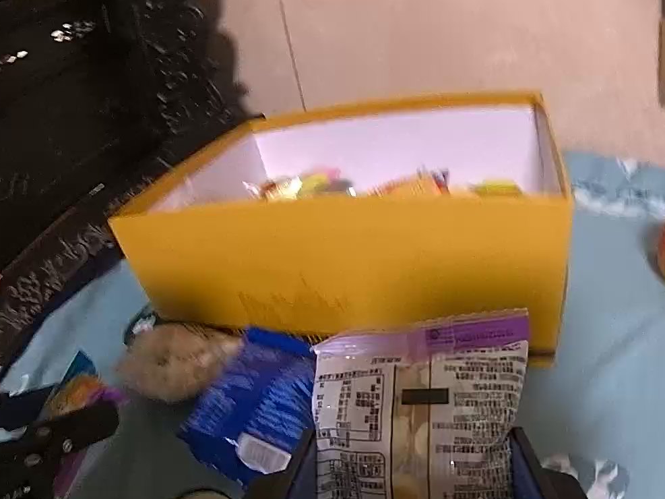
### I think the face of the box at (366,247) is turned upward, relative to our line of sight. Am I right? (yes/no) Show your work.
Normal (right, down, forward): [-0.36, 0.56, -0.74]
Result: no

